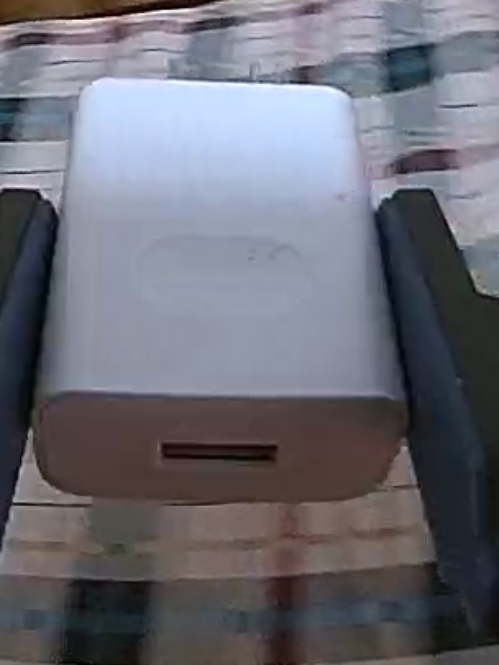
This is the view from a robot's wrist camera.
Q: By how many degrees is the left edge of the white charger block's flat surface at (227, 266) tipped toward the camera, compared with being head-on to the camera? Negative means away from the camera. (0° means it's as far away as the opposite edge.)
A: 2
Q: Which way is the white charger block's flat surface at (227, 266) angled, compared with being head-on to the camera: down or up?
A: up
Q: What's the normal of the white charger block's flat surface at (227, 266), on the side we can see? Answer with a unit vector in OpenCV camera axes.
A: [0.04, -0.58, -0.81]
